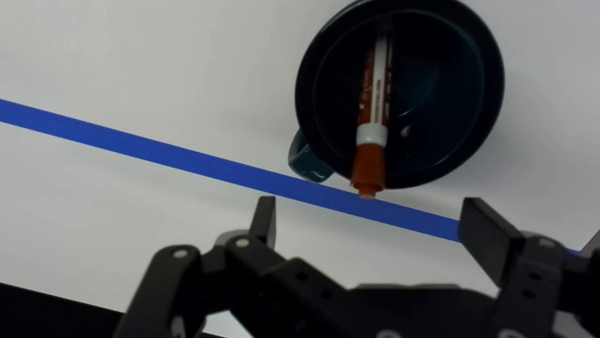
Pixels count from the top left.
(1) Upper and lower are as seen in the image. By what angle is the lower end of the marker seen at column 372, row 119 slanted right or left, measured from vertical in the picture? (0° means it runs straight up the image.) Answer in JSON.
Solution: {"direction": "left", "degrees": 5}
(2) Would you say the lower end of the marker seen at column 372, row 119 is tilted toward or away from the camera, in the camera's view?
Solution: Toward
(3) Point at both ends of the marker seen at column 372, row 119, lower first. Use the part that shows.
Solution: column 365, row 198 and column 381, row 33
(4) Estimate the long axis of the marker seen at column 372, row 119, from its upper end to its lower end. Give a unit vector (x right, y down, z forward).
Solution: (-0.15, 0.94, -0.32)
